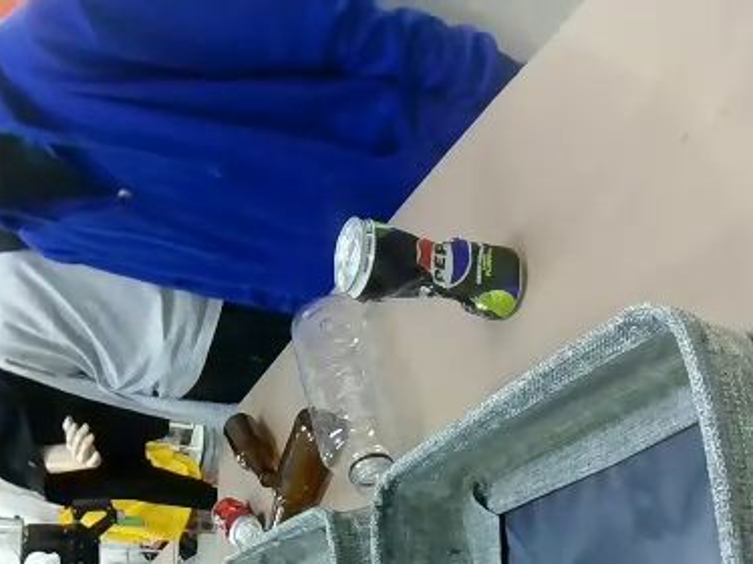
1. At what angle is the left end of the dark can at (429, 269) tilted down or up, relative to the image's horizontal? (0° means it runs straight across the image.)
Up by 9 degrees.
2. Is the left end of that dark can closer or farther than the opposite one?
Closer.
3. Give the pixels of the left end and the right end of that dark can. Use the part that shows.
(334, 256) and (524, 285)
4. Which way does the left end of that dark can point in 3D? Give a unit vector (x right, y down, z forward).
(-0.93, -0.12, -0.36)
